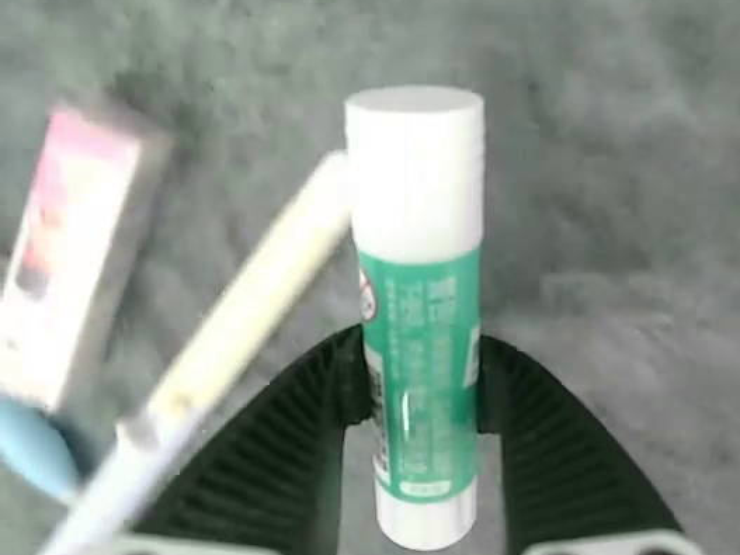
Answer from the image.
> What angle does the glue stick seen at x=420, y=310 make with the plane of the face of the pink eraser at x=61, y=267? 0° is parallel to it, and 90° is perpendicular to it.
6°
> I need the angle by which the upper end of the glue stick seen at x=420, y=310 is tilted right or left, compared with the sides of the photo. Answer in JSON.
{"direction": "left", "degrees": 2}
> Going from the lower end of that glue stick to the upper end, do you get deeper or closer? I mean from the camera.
closer
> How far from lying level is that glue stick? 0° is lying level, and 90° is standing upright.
5°
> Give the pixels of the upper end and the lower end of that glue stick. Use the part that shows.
x=411, y=87 and x=430, y=550
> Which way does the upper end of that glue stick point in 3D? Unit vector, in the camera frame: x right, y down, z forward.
(-0.07, -0.88, -0.46)
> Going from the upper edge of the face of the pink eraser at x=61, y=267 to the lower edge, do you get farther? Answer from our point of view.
yes
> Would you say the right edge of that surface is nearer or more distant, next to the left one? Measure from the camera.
nearer
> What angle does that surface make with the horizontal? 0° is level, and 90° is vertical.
1°
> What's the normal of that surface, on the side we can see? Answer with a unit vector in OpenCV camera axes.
(-0.14, 0.37, -0.92)
